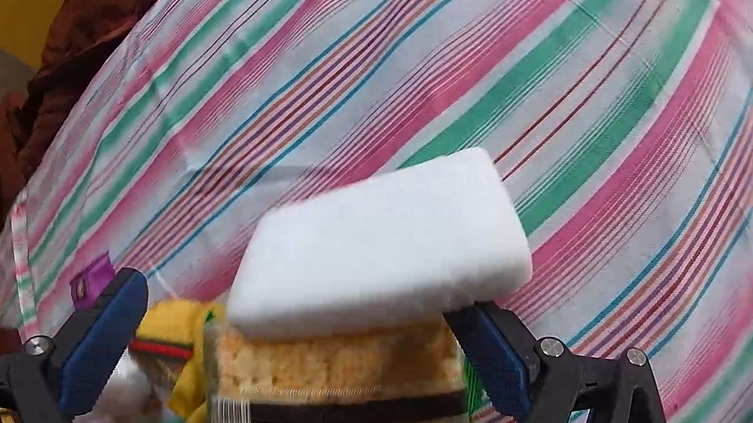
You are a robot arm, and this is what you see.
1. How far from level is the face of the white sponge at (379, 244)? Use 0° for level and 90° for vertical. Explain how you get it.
Normal (right, down, forward): (-0.32, -0.66, -0.68)
Up: (-0.30, -0.13, -0.95)
Result: 34°
